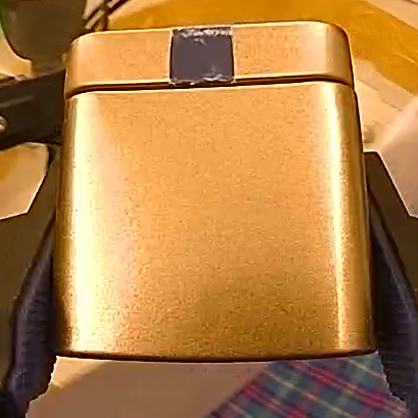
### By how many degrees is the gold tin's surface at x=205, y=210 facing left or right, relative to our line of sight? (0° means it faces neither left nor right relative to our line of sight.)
7 degrees left.

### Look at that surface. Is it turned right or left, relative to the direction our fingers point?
Left.

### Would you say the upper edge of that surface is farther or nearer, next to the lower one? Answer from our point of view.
Farther.

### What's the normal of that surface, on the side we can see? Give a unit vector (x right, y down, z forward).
(-0.12, -0.14, -0.98)

